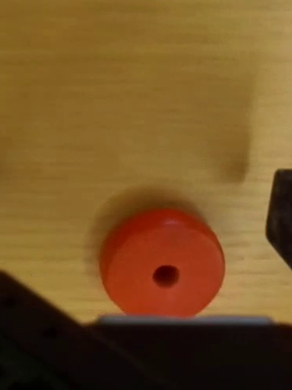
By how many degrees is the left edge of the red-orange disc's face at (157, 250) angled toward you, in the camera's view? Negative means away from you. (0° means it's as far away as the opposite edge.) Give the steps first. Normal (right, down, forward): [0.18, 0.48, -0.86]
Result: 13
